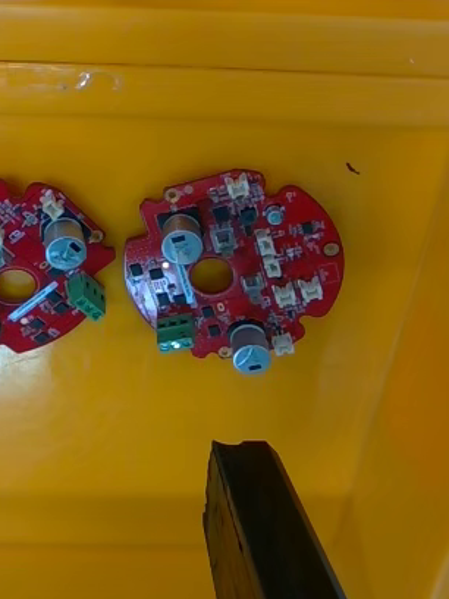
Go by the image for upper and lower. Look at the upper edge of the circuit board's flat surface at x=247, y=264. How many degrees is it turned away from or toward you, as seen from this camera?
33 degrees toward
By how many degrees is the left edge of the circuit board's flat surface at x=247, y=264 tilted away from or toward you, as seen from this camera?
6 degrees toward
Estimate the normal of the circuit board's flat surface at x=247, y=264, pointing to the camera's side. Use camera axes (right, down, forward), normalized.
(0.05, 0.58, -0.81)
